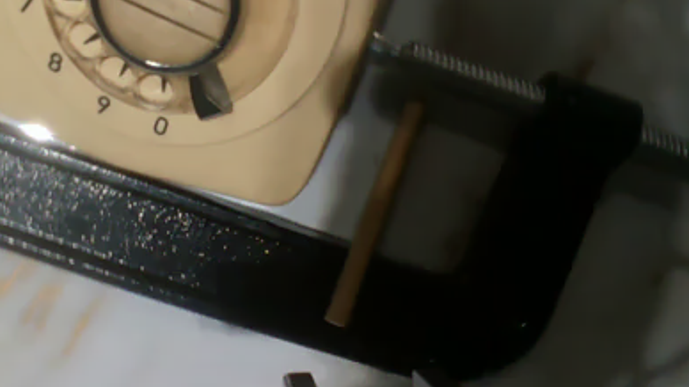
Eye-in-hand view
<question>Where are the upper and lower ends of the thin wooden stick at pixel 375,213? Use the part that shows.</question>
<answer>417,101 and 334,324</answer>
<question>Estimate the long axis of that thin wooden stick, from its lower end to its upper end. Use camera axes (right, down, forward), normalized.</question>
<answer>[0.34, -0.93, 0.15]</answer>
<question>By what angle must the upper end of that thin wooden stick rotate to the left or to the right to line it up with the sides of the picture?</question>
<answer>Turn it 20° left</answer>
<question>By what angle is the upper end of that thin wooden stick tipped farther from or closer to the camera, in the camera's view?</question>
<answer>8° farther</answer>
